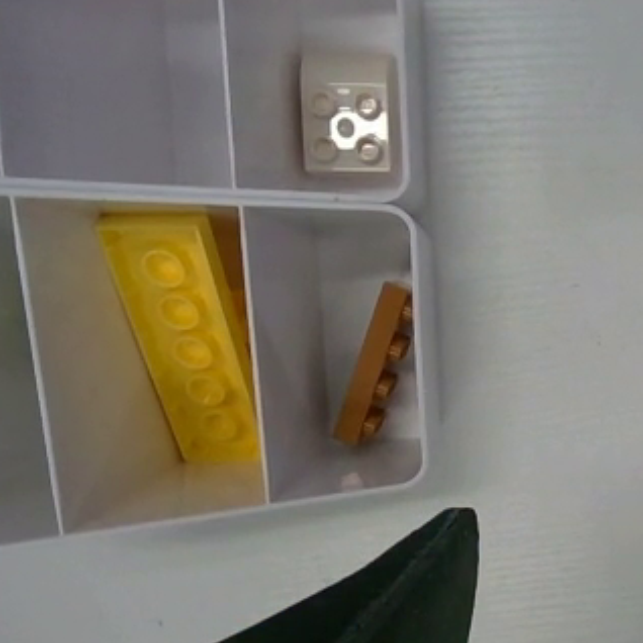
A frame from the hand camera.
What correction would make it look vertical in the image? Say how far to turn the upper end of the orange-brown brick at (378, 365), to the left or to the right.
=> Turn it left by 18°.
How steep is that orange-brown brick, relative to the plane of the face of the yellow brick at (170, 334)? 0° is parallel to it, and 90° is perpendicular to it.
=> 25°.
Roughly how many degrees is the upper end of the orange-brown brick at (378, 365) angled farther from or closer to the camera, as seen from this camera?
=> Closer by 6°.
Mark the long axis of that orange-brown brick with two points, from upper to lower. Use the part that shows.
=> (404, 284) and (352, 446)
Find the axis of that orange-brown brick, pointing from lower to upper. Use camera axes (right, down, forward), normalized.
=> (0.30, -0.95, -0.08)
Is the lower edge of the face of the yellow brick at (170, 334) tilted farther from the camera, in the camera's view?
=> Yes.
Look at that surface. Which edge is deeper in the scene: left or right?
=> Left.
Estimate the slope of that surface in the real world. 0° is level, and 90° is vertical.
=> 27°.
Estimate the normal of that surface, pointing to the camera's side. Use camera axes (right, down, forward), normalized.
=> (-0.10, 0.49, -0.87)
